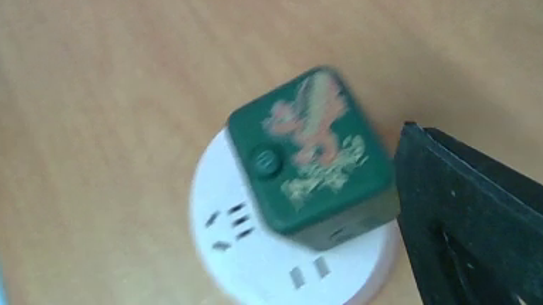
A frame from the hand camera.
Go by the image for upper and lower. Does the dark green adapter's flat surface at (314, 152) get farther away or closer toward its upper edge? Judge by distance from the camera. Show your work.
Normal (right, down, forward): x=-0.32, y=-0.23, z=-0.92
Result: Farther away.
